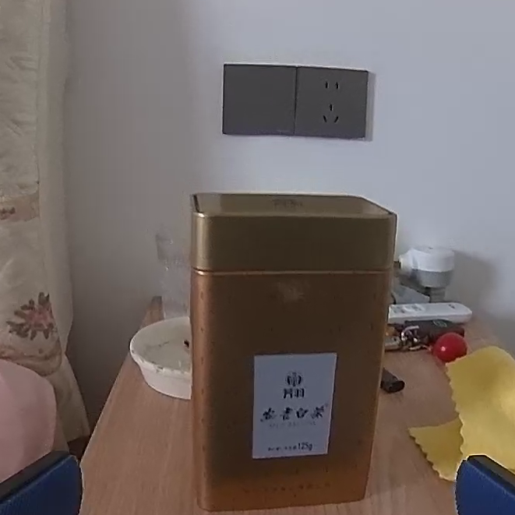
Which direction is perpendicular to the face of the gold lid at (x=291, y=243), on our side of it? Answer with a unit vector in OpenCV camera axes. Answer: x=0.16, y=0.21, z=-0.97
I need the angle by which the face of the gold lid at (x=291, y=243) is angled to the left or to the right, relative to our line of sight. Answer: 12° right
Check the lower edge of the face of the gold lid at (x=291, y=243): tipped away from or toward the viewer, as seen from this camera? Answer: away
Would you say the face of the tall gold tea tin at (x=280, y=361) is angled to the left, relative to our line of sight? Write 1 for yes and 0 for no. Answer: 0
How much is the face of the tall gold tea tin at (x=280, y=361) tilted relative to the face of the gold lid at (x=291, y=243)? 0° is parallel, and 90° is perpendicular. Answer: 2°
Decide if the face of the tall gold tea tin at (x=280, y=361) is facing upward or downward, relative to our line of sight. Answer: down
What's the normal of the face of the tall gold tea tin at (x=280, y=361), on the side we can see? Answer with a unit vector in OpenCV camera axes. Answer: x=0.17, y=0.24, z=-0.96
